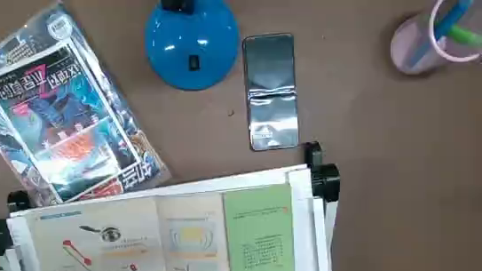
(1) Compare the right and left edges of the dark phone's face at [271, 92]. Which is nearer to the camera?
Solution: the left edge
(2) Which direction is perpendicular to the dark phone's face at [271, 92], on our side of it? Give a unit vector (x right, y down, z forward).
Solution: (0.10, -0.02, -0.99)
